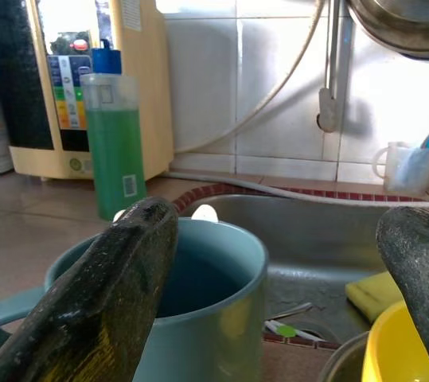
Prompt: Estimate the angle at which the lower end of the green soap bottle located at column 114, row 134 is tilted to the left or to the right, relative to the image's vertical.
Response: right by 7 degrees

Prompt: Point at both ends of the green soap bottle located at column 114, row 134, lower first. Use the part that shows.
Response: column 125, row 218 and column 103, row 42

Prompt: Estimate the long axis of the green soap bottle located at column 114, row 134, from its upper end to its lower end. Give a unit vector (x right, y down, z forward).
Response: x=0.05, y=0.97, z=0.24

